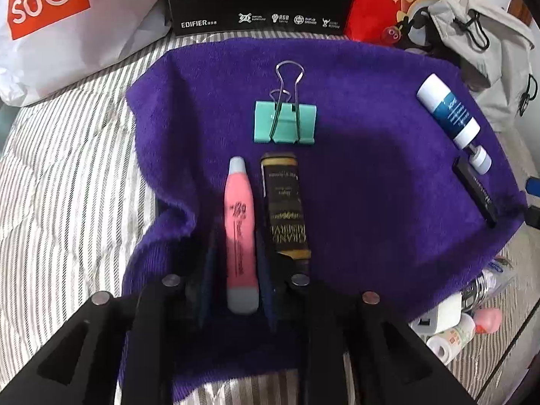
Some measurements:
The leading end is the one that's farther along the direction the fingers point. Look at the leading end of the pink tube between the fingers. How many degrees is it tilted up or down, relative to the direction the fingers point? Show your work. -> Ends: upper (235, 156); lower (244, 314)
Axis, lower to upper (right, down, forward): (-0.11, -0.93, 0.34)
Fingers: (-0.15, -0.37, 0.92)
Result: up by 48°
